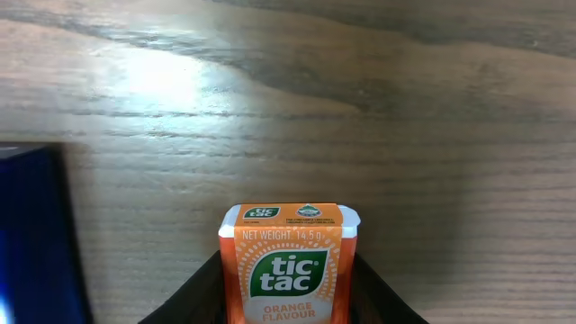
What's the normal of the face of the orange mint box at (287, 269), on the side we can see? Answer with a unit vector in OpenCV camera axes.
[0.06, 0.28, -0.96]
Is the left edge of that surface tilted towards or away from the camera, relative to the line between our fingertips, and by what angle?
towards by 6°
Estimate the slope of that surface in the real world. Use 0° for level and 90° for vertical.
1°
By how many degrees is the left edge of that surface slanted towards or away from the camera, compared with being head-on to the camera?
towards by 4°
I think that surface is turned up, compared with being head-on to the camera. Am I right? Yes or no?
no
